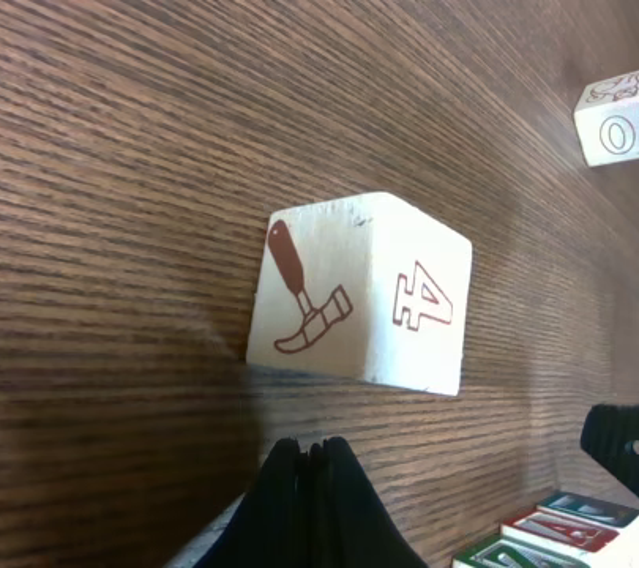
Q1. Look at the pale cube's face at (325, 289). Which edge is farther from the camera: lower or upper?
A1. upper

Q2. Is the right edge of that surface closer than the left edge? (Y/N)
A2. Y

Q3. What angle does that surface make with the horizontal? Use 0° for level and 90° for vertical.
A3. 90 degrees

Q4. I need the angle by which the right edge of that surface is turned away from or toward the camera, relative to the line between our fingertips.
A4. 45 degrees toward

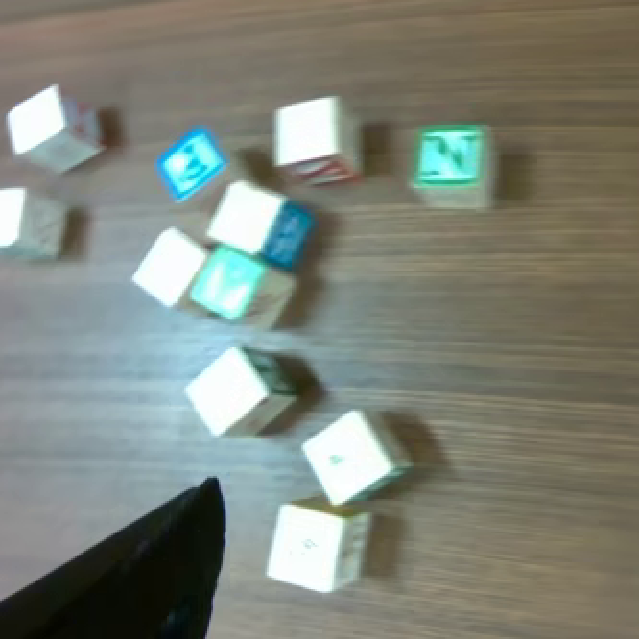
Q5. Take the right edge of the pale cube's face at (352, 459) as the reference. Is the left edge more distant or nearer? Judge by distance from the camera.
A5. more distant

